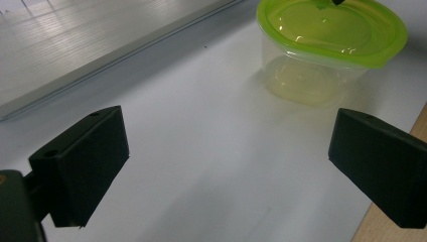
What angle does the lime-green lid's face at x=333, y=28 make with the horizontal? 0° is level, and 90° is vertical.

4 degrees

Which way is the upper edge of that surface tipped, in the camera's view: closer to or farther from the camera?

farther

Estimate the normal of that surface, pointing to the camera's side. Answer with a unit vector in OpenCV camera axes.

(0.01, -0.54, -0.84)

